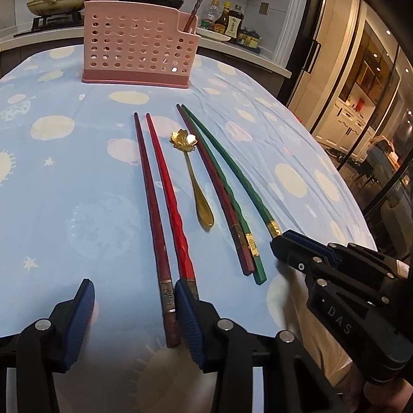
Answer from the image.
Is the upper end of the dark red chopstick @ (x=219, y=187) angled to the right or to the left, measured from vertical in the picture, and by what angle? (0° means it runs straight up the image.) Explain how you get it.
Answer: Ends: upper (x=177, y=104); lower (x=249, y=274)
Result: left by 23°
